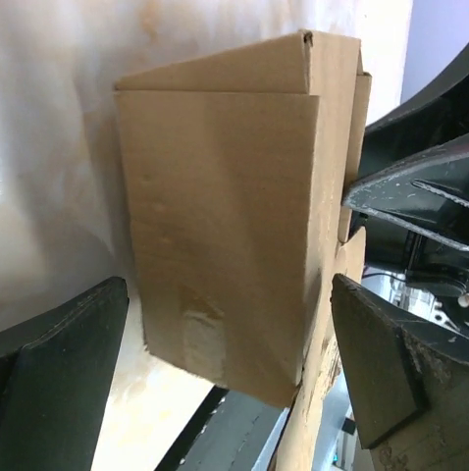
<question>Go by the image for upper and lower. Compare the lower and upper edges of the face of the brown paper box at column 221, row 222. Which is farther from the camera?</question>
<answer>The lower edge</answer>
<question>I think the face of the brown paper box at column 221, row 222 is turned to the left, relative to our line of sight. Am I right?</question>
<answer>Yes</answer>
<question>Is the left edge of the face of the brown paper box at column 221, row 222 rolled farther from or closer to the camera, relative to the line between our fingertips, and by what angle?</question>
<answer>32° farther from the camera</answer>
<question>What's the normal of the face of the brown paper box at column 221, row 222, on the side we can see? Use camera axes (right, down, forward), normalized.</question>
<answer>[-0.52, 0.36, -0.77]</answer>
